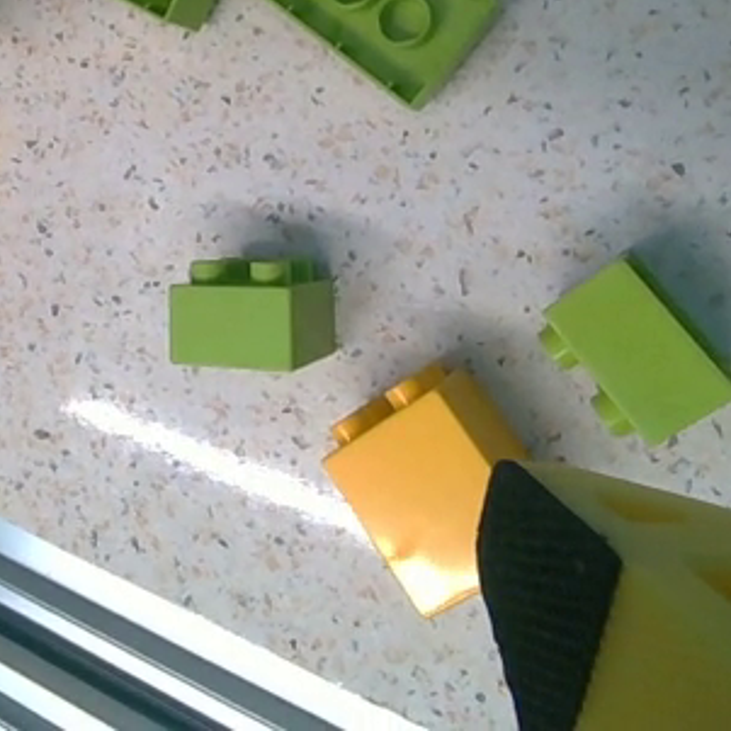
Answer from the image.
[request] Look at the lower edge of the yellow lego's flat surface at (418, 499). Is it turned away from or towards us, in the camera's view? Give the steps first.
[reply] Normal (right, down, forward): (-0.28, 0.16, -0.95)
Result: away
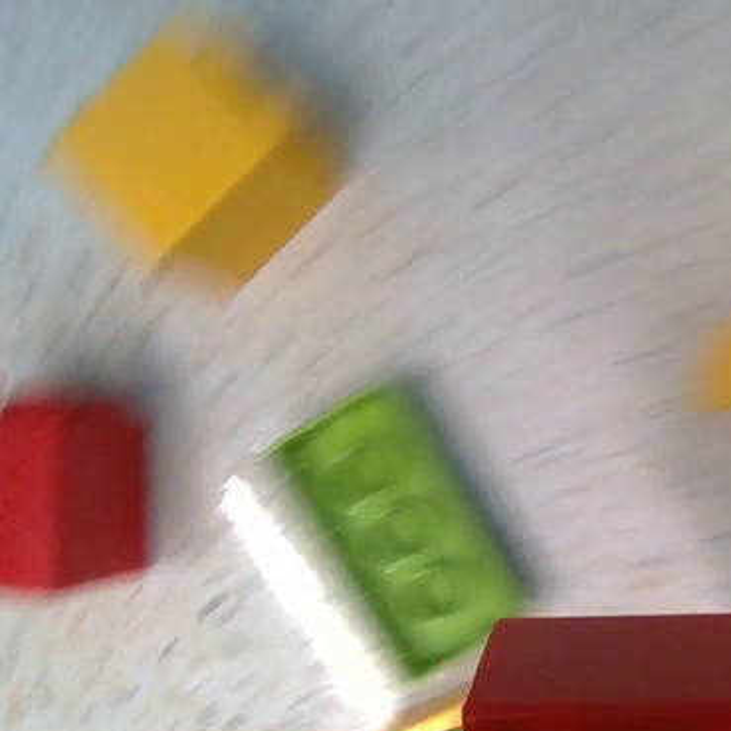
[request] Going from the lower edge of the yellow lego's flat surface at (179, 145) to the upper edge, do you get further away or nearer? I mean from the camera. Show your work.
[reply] Normal (right, down, forward): (-0.33, -0.07, -0.94)
Result: further away
